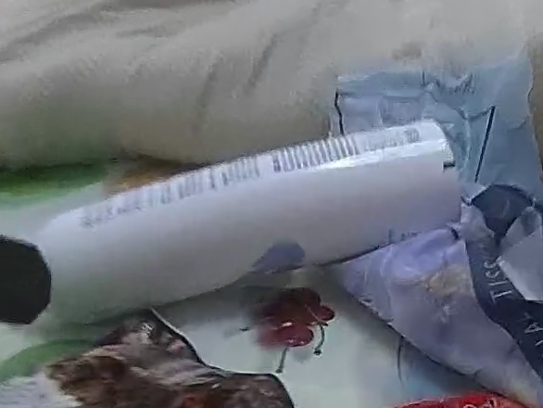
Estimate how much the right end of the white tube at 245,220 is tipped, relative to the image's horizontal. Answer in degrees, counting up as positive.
17

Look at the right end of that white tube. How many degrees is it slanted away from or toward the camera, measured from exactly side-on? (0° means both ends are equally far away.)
4 degrees toward

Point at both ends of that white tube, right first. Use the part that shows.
454,164 and 40,289

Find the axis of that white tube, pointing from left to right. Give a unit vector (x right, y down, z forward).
[0.96, -0.28, -0.03]

